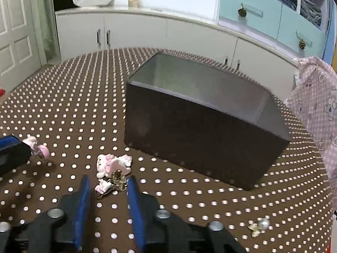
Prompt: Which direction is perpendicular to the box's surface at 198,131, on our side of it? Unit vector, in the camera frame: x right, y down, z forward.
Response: [-0.25, 0.58, -0.77]

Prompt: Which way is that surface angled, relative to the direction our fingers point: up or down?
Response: Down

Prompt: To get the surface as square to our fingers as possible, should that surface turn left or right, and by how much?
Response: Turn it right by 33°

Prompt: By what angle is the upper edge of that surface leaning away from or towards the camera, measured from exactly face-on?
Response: Towards the camera by 37°

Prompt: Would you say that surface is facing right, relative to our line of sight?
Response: Nope

